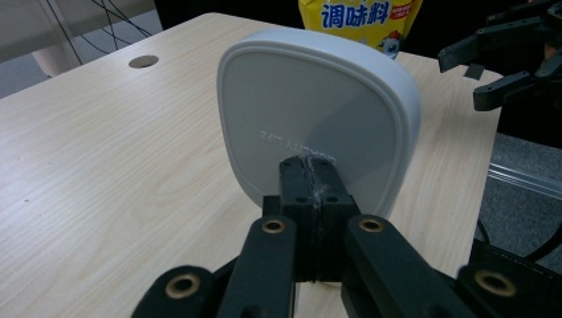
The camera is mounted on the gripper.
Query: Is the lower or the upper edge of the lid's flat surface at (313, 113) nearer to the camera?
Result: The upper edge
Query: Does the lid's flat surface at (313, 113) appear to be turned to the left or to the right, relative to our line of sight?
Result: To the left
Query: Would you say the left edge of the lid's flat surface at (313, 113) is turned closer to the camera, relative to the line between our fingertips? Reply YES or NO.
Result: NO
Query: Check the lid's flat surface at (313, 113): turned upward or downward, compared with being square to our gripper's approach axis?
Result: Downward
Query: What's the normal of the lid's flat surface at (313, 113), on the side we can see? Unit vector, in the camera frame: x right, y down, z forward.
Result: (-0.49, 0.50, -0.71)
